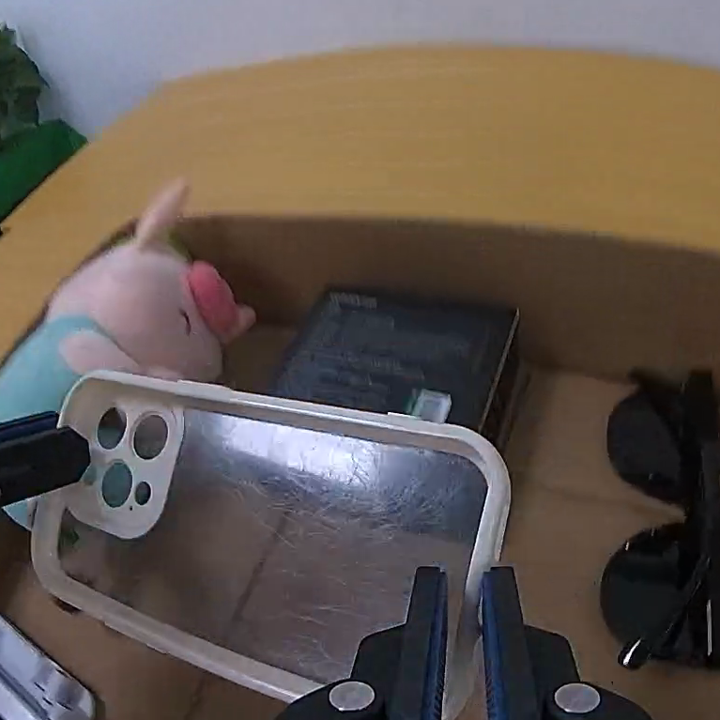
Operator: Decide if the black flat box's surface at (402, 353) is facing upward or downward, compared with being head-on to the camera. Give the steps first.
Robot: Normal (right, down, forward): (-0.22, -0.65, -0.72)
Result: up
